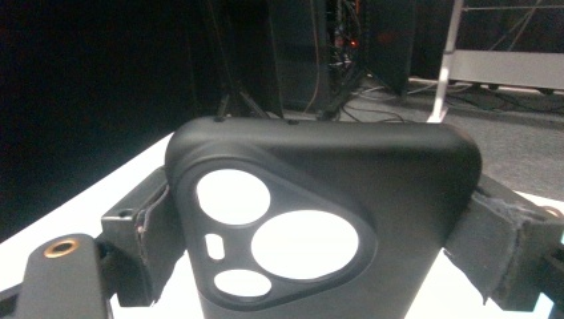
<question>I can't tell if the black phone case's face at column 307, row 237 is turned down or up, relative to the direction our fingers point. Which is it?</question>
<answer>Down.</answer>
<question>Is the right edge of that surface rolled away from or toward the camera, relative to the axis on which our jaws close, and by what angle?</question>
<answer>1° toward.</answer>
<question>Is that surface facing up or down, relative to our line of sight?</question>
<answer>Down.</answer>
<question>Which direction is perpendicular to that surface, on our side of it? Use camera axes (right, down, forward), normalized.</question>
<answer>[-0.02, 0.45, -0.89]</answer>
